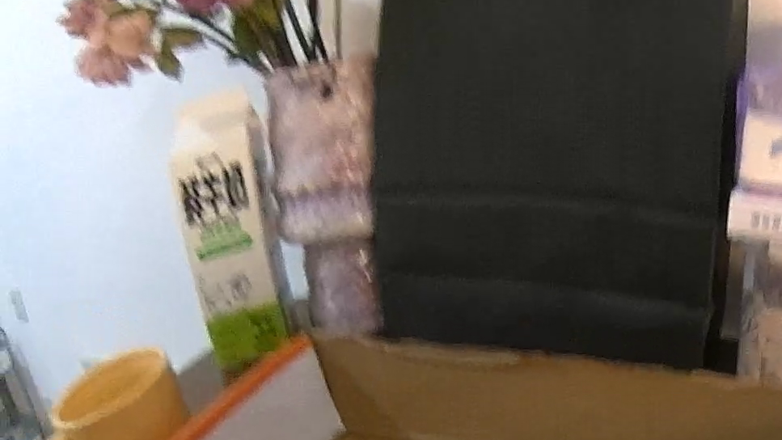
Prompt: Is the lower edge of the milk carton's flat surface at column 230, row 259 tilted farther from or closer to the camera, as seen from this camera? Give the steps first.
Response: Normal (right, down, forward): (0.03, 0.20, -0.98)
Result: farther

